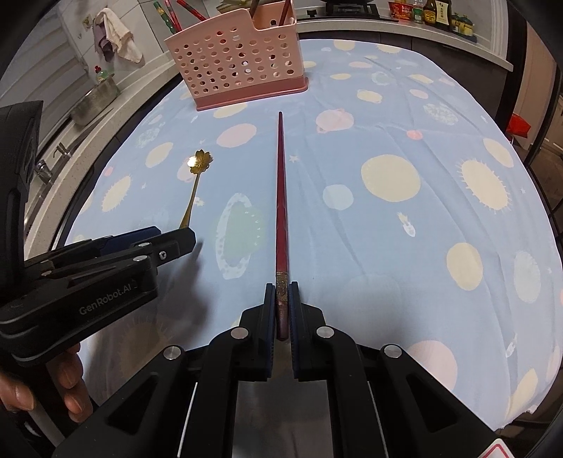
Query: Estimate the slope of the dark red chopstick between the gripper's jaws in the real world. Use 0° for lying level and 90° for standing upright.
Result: 2 degrees
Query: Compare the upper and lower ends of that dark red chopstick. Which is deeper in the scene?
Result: upper
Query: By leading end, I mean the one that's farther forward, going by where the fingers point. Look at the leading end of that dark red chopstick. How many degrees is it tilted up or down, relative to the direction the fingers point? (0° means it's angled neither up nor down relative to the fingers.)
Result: up by 44 degrees
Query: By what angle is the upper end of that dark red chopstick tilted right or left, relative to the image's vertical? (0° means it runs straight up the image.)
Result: left by 1 degree
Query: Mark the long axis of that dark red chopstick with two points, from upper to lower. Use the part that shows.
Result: (x=280, y=112) and (x=282, y=340)
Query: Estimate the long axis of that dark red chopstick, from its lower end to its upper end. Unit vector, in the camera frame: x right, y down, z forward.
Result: [-0.01, -0.84, 0.54]
